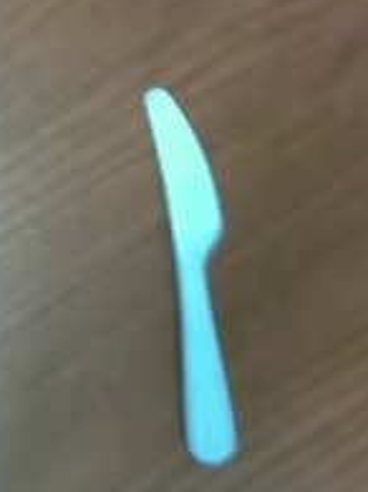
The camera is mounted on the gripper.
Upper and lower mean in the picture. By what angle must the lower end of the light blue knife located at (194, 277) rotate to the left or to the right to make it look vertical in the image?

turn it to the left by 5°

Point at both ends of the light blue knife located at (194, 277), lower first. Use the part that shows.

(212, 465) and (176, 84)

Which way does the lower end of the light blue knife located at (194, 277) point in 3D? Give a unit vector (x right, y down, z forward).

[0.11, 0.99, -0.03]

